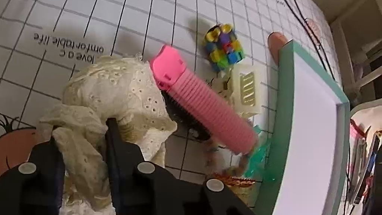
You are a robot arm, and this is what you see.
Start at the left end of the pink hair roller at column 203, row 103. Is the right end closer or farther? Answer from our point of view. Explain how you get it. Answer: Ends: right column 250, row 150; left column 153, row 57
Axis, left to right (right, down, forward): x=0.73, y=0.66, z=0.16
Result: farther
